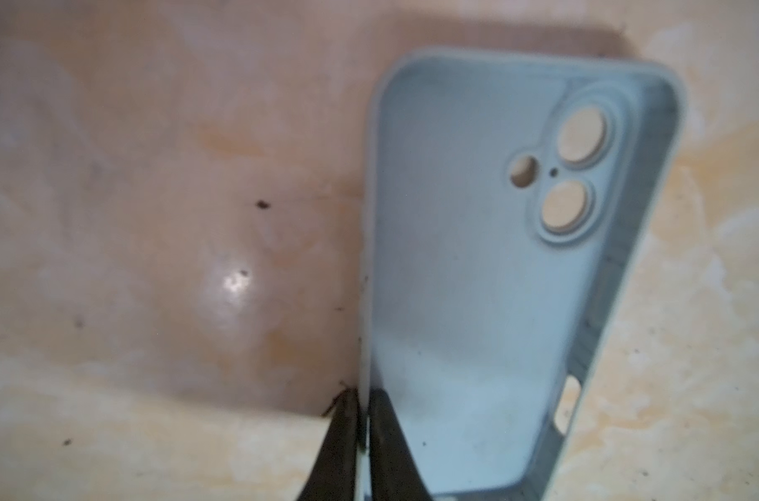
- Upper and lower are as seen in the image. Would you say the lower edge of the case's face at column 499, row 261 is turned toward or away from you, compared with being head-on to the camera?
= away
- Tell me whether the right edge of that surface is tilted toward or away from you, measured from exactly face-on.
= away
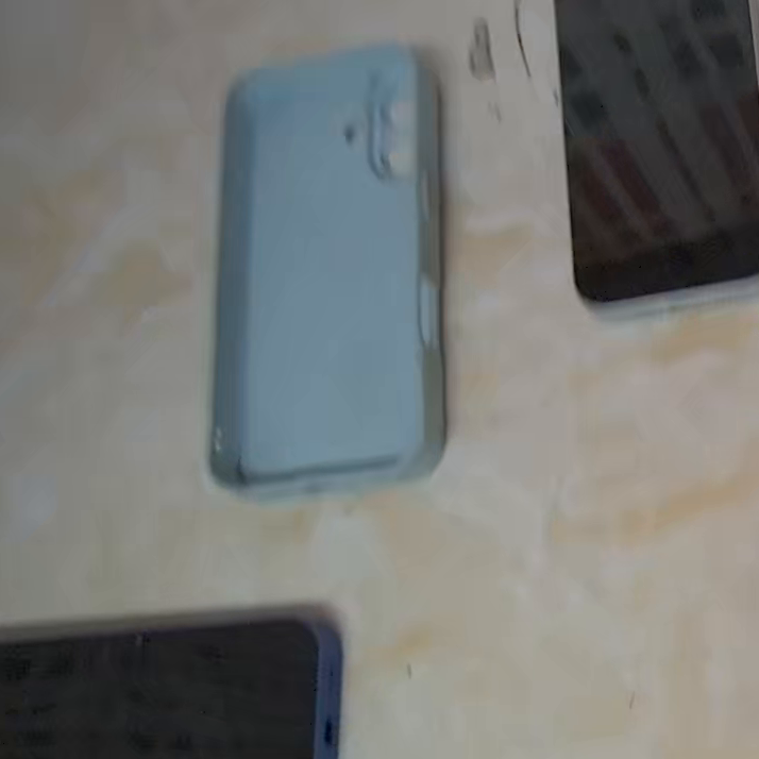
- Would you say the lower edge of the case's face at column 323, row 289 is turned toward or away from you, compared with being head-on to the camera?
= toward
